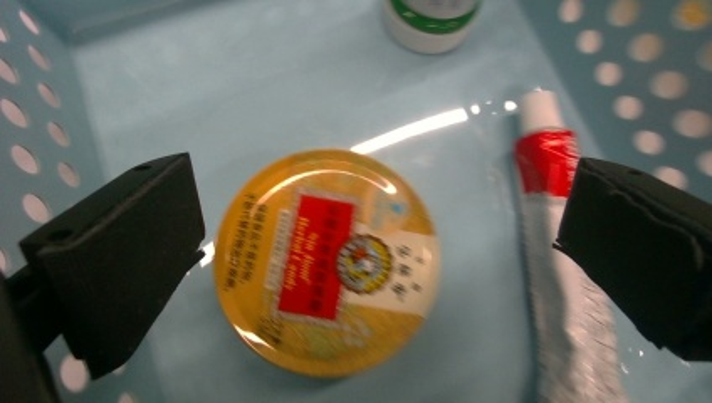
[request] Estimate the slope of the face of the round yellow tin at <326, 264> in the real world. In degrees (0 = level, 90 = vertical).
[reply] 3°
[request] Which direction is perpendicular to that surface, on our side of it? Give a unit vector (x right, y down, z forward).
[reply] (0.10, -0.18, -0.98)
